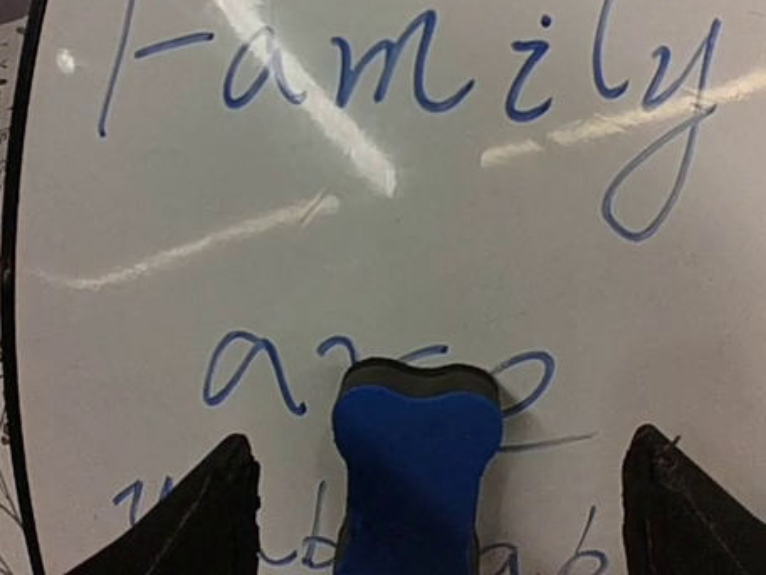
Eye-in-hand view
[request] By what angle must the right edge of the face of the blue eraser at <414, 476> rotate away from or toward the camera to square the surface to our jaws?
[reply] 0 degrees.
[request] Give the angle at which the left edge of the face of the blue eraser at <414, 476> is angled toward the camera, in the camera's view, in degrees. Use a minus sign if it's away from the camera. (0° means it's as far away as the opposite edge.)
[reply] -3
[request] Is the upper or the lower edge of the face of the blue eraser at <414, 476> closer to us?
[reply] Upper.
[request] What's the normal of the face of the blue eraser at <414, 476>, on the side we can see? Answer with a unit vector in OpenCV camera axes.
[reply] [-0.10, 0.20, -0.97]
